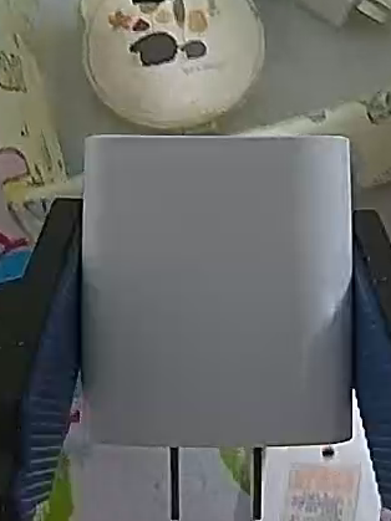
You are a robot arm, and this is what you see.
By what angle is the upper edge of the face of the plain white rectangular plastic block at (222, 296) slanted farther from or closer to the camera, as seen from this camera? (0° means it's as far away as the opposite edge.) 4° closer
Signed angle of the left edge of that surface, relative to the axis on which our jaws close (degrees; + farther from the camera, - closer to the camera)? 0
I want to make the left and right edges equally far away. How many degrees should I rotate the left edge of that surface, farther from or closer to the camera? Turn it 2° farther from the camera
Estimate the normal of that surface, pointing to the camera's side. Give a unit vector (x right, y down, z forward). [0.00, 0.03, -1.00]
